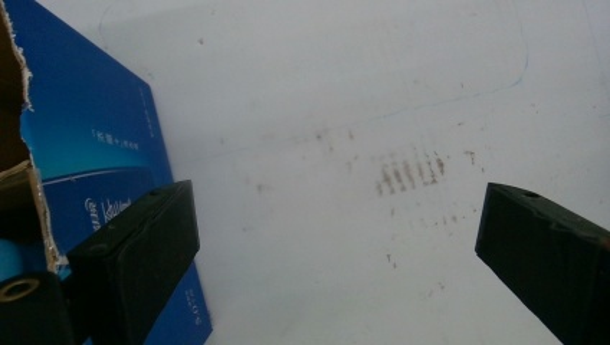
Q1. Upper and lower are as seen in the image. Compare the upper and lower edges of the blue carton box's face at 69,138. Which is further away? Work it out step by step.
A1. Normal (right, down, forward): x=0.97, y=-0.24, z=0.06
Result: Upper

